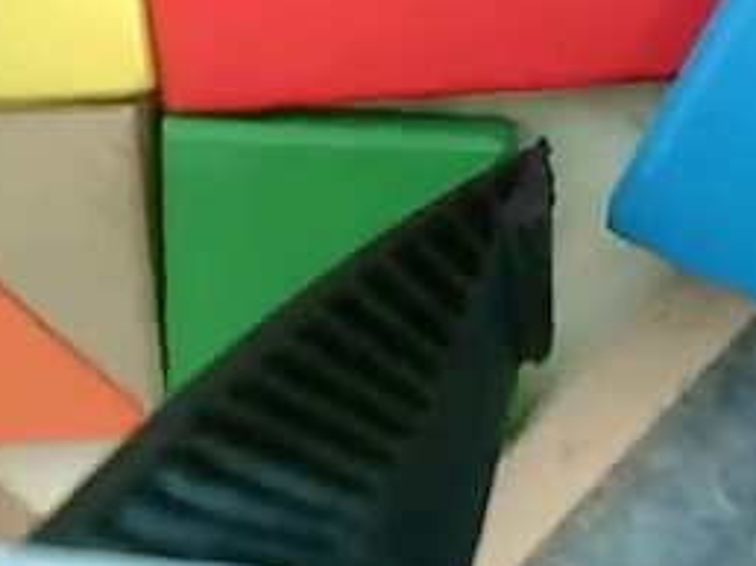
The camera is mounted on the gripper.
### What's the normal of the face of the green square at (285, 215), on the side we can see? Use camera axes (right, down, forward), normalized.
[-0.22, 0.37, -0.90]

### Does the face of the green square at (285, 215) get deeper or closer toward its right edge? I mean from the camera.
Closer

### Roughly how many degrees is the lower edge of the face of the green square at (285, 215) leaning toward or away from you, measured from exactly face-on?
20° away

